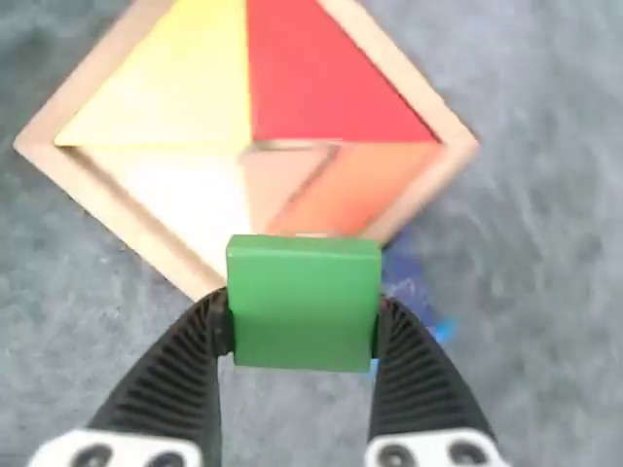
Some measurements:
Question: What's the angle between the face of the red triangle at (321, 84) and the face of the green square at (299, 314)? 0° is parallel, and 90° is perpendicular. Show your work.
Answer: Normal (right, down, forward): (0.12, 0.23, -0.96)
Other normal: (-0.08, 0.31, -0.95)
Result: 12 degrees

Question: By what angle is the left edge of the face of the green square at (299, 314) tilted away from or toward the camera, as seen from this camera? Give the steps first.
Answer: Normal (right, down, forward): (-0.08, 0.31, -0.95)
Result: away from the camera by 7 degrees

